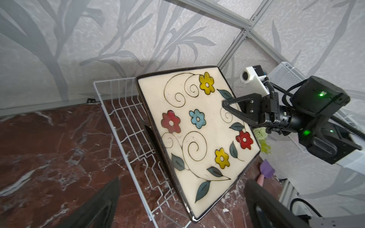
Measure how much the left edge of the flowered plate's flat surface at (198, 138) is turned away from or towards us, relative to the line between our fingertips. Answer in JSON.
{"direction": "towards", "degrees": 30}
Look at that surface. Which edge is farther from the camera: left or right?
right
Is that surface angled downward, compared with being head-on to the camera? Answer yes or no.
no
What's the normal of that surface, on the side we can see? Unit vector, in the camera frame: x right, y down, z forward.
x=0.51, y=-0.35, z=-0.79
